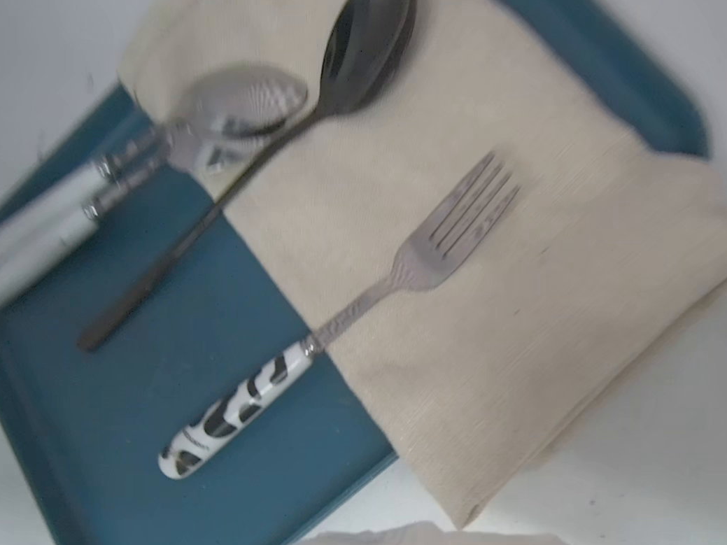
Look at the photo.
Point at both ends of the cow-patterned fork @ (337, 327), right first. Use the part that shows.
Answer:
(516, 182) and (161, 470)
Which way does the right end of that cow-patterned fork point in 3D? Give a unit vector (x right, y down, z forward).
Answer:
x=0.80, y=-0.60, z=0.01
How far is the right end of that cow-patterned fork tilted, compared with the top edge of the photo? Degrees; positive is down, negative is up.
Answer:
-39
